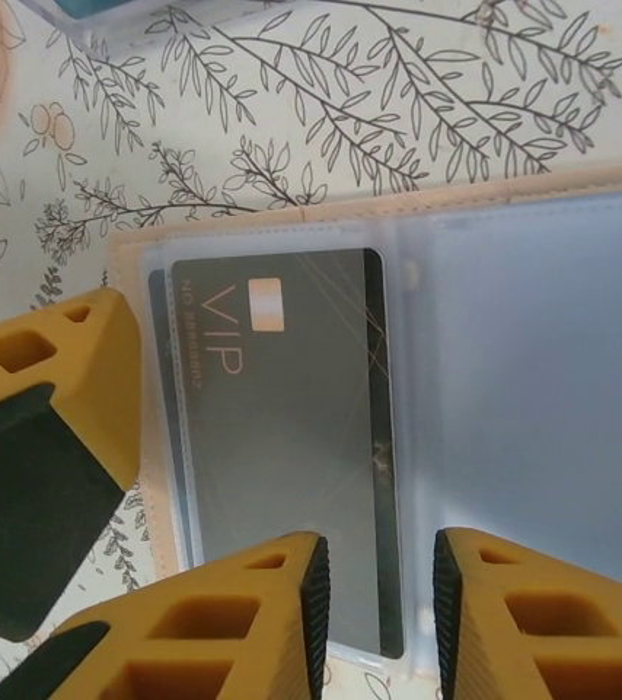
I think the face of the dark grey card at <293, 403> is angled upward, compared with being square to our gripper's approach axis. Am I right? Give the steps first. Normal (right, down, forward): x=-0.55, y=0.18, z=-0.81
Fingers: x=0.11, y=-0.44, z=0.89
Result: Yep.
